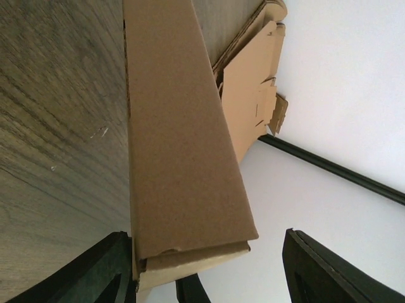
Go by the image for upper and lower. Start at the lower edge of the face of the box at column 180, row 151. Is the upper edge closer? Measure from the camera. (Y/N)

N

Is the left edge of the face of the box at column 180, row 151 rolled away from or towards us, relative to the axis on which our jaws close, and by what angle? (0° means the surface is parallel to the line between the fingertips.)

towards by 12°

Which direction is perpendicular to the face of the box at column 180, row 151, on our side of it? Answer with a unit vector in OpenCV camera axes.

[0.18, -0.47, -0.86]

